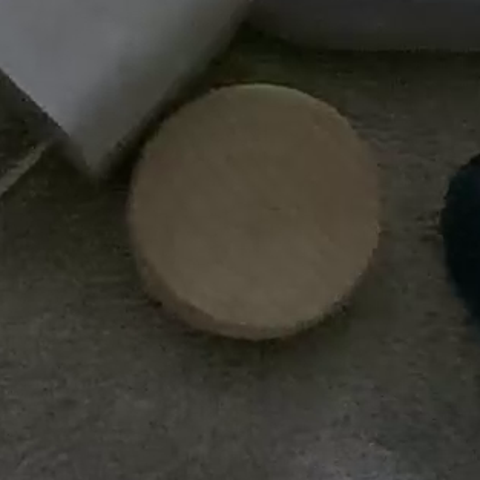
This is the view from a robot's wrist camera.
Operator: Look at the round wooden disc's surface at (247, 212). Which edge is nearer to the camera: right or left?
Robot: left
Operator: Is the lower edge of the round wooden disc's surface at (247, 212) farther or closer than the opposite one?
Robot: closer
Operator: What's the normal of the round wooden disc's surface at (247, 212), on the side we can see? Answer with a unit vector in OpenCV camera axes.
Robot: (0.17, -0.14, -0.98)
